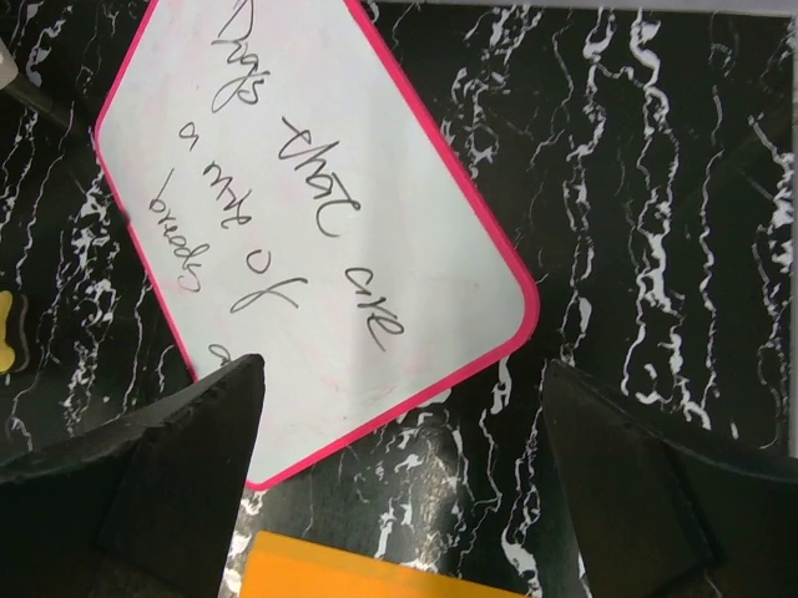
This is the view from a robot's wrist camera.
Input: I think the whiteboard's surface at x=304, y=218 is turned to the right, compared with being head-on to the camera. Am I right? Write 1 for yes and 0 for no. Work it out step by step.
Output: Normal (right, down, forward): (-0.58, 0.12, -0.81)
Result: 0
